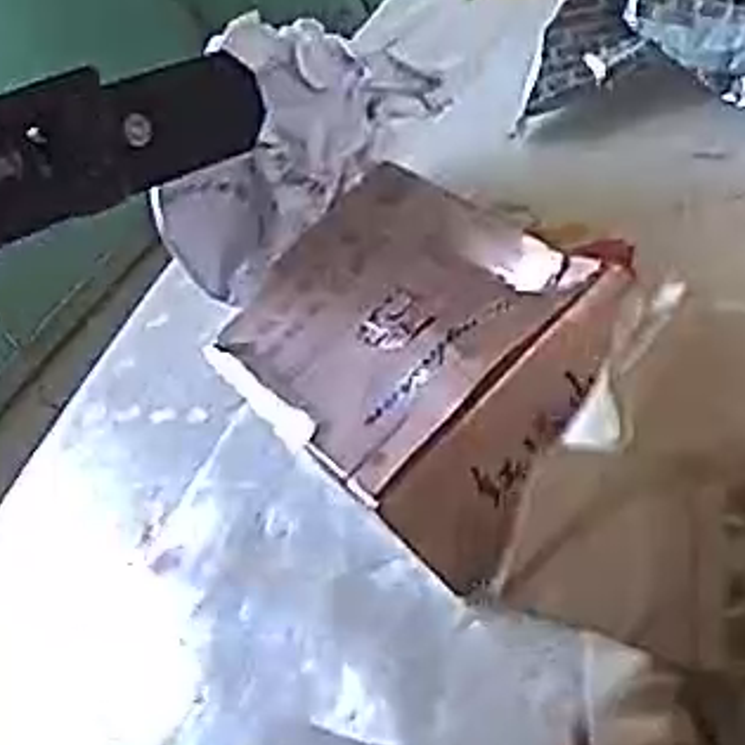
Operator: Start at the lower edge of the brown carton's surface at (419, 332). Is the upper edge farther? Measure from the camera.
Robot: Yes
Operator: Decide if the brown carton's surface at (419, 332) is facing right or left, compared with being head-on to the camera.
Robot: Left
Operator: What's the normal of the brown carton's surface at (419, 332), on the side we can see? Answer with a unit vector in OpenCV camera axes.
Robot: x=-0.58, y=-0.66, z=-0.47
